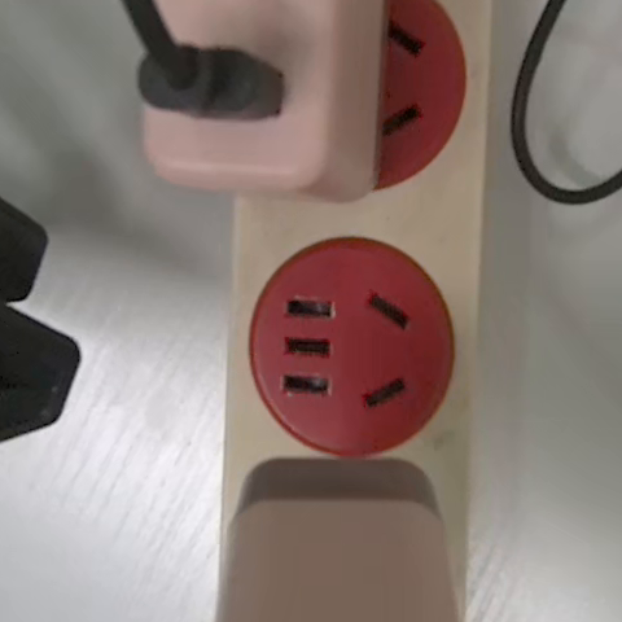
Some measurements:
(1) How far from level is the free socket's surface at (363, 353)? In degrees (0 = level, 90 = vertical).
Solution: 0 degrees
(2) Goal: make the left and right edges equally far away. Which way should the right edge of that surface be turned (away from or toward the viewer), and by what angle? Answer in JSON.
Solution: {"turn": "away", "degrees": 5}
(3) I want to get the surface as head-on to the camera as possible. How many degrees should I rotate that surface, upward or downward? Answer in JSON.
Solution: {"turn": "up", "degrees": 8}
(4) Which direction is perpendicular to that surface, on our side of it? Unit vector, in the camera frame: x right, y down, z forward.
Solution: [-0.14, 0.10, -0.98]
